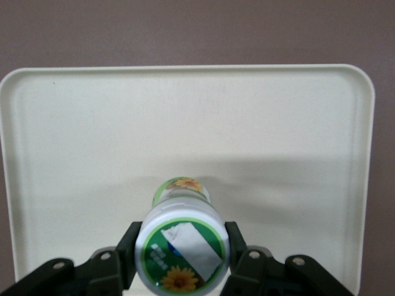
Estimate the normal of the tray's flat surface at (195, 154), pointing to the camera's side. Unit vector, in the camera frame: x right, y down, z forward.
x=-0.04, y=0.11, z=-0.99
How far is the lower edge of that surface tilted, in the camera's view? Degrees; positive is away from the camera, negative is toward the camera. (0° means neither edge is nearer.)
8
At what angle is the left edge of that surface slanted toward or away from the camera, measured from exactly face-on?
away by 3 degrees
